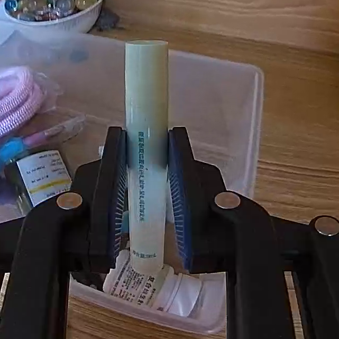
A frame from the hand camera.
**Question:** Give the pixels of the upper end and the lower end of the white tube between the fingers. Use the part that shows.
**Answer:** column 145, row 40 and column 148, row 274

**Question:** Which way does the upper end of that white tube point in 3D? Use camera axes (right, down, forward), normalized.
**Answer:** [0.01, -0.91, -0.40]

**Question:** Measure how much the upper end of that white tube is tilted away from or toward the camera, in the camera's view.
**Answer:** Toward the camera by 25 degrees

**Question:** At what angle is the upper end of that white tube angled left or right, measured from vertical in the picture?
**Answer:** Left by 1 degree

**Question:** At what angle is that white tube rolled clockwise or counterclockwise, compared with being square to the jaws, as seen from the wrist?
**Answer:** Counterclockwise by 1 degree

